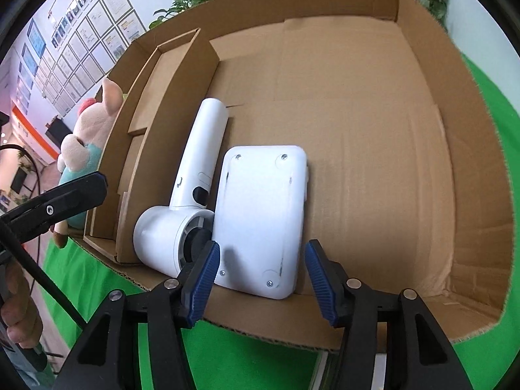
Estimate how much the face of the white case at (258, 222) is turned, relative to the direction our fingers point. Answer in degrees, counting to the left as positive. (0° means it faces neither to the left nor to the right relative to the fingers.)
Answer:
18
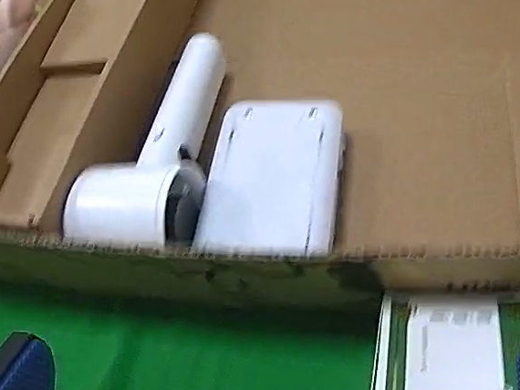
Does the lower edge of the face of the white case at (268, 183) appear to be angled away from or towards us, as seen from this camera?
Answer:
towards
